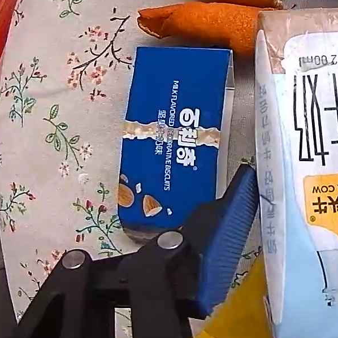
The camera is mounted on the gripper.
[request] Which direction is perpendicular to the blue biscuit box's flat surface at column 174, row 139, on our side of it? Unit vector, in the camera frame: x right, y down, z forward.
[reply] [-0.41, 0.01, -0.91]
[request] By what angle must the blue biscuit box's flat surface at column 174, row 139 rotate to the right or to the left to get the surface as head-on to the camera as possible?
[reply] Turn it 23 deg right.
